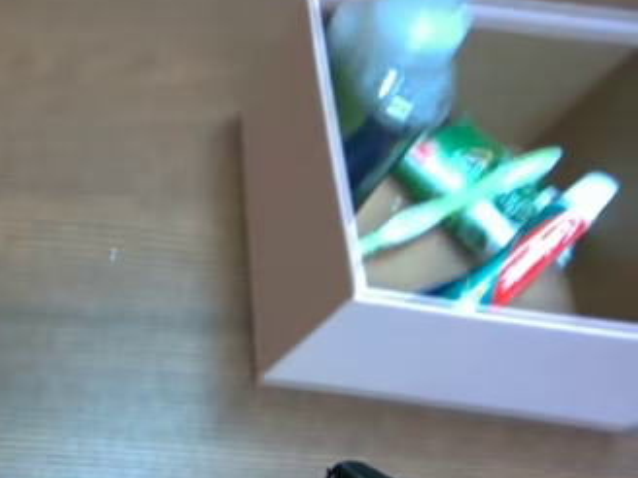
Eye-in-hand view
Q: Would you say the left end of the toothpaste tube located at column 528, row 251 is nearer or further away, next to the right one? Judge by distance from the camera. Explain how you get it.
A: Ends: left column 455, row 315; right column 613, row 179
Axis, right to left (right, down, forward): x=-0.68, y=0.66, z=-0.31
Result: nearer
